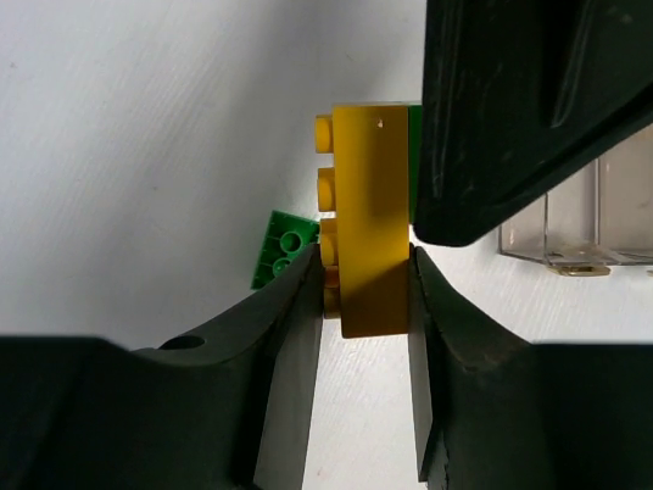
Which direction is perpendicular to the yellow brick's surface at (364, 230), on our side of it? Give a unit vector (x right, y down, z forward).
(-0.07, 0.34, -0.94)
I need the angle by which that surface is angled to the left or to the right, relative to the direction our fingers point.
to the right by 4 deg
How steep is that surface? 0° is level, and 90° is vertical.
19 deg
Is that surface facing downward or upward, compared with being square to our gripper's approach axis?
upward
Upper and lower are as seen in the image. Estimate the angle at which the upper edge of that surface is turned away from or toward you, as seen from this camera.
toward me by 18 deg
